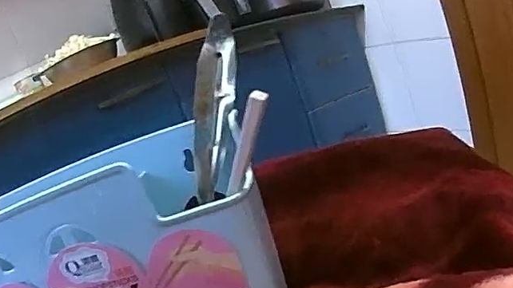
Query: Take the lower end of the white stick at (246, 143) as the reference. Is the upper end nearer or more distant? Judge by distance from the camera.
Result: nearer
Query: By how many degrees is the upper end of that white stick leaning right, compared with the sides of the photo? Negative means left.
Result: 15
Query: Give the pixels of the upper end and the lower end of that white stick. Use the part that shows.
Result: (260, 90) and (232, 197)
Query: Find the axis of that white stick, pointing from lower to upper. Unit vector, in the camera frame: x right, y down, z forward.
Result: x=0.21, y=-0.77, z=-0.61
